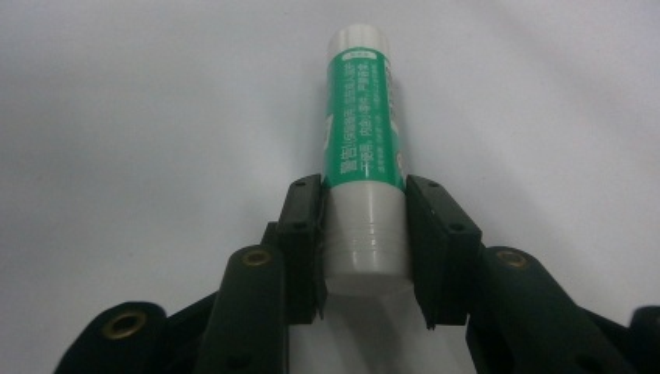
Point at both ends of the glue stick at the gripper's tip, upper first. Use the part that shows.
<358, 25> and <368, 295>

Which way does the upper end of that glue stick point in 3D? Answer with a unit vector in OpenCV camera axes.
[0.02, -0.88, 0.48]

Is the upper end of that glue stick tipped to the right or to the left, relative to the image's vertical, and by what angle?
2° to the left

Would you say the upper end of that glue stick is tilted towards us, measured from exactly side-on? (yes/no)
no

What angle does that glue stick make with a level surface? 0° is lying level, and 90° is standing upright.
0°

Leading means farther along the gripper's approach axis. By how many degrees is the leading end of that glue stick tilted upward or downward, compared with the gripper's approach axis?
43° upward

